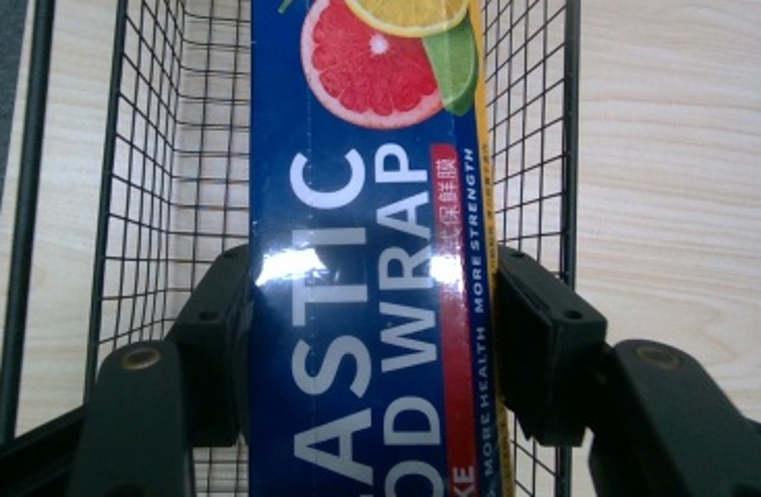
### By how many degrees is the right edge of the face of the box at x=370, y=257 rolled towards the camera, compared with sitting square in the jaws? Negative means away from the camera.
1

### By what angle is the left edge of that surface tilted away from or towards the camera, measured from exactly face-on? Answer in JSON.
{"direction": "towards", "degrees": 5}

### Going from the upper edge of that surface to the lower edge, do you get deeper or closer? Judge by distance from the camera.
closer

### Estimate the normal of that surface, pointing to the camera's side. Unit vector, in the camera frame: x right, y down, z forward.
[0.11, -0.16, -0.98]

